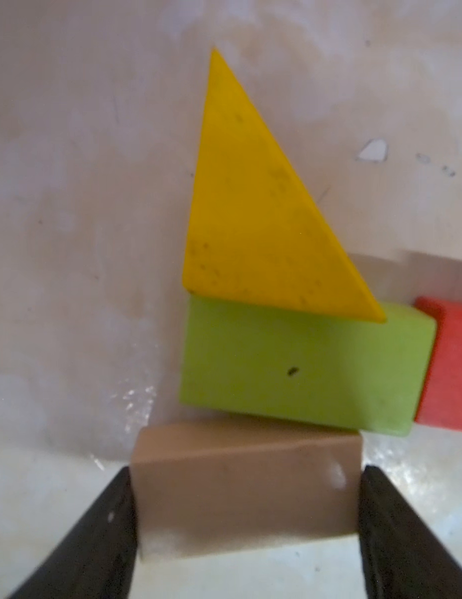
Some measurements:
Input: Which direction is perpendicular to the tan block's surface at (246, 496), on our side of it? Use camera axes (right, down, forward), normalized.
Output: x=0.00, y=0.18, z=-0.98
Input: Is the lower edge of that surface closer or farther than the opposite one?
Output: farther
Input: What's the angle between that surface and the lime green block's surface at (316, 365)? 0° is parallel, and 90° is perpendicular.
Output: 5°
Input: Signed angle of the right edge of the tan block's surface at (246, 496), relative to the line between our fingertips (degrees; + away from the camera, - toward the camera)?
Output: 3
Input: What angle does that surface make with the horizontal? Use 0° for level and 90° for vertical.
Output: 4°
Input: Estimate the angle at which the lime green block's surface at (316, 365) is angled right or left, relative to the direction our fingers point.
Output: left by 2°
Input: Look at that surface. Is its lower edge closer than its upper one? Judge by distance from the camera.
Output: nope
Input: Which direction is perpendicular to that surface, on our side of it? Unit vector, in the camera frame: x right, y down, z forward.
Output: x=-0.07, y=0.22, z=-0.97
